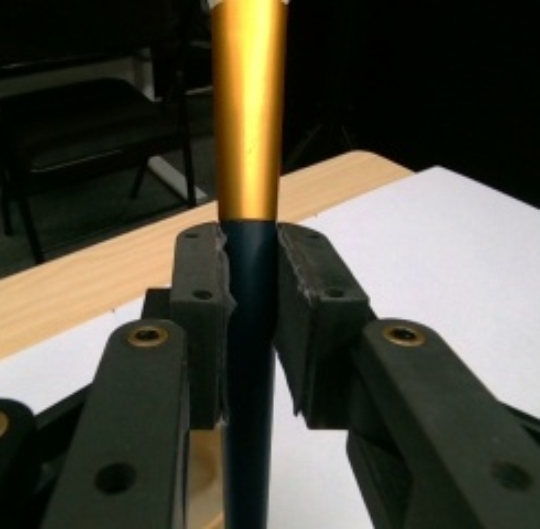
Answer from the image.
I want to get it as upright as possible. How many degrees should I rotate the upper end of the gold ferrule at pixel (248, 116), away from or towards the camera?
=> turn it 34 deg towards the camera
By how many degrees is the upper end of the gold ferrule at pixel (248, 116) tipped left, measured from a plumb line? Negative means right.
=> 4
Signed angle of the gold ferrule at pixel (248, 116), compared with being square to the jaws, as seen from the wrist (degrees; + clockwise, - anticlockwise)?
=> 1
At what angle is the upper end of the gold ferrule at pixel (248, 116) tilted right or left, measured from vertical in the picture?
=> 1 deg right
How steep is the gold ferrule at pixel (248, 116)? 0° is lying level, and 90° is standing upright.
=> 55 deg
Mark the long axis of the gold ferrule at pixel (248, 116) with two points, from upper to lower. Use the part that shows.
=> (251, 0) and (245, 219)
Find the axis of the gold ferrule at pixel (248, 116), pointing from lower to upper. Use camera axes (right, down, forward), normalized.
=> x=0.03, y=-1.00, z=-0.09
